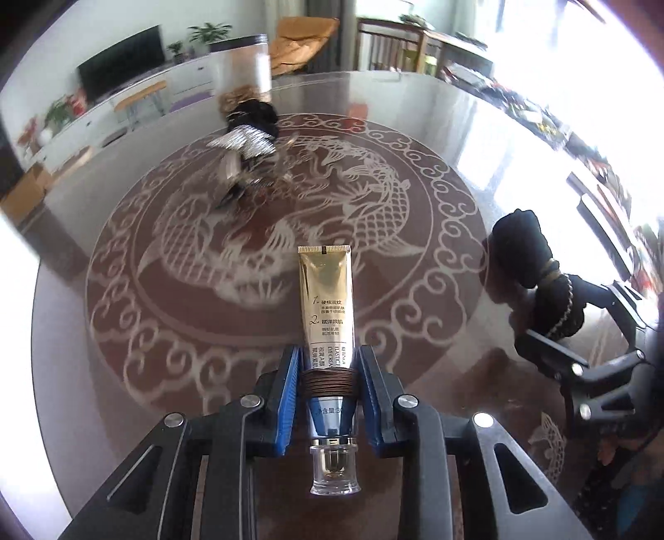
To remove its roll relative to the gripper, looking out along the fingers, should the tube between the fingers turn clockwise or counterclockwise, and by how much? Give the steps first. Ends: upper [326, 245]; lower [333, 495]
Axis, lower to upper (right, down, forward): (-0.03, -0.89, 0.45)
Fingers: (-0.03, -0.20, 0.98)
Result: turn it 2° CW
